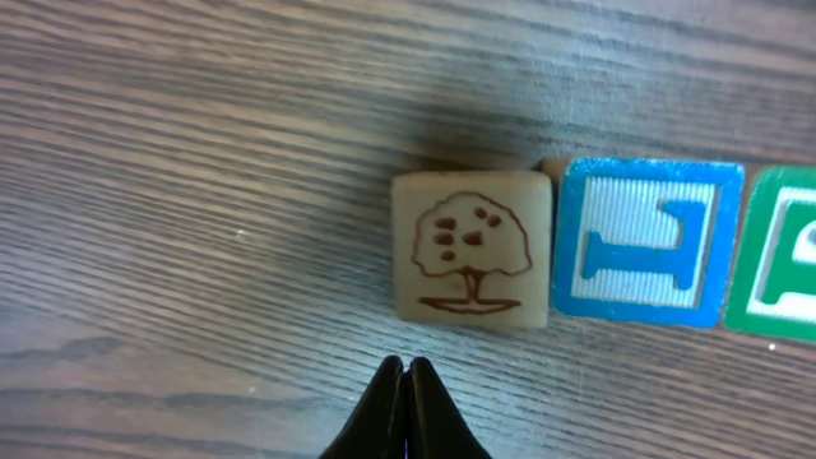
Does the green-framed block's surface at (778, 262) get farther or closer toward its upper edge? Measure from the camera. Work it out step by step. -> Normal (right, down, forward): [-0.20, 0.19, -0.96]
Result: Closer
